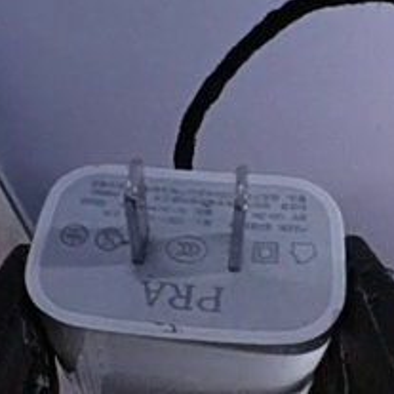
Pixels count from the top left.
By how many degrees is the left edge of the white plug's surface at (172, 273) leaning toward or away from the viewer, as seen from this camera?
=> Toward the viewer by 2 degrees
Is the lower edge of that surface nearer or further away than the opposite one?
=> Nearer
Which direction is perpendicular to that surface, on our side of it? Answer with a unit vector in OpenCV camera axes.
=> x=0.06, y=-0.45, z=-0.89
